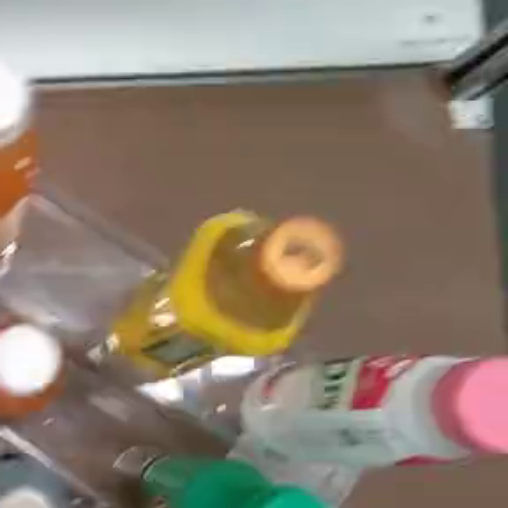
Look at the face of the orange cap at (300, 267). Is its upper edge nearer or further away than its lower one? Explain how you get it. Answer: Normal (right, down, forward): (0.35, -0.21, -0.91)
Result: further away
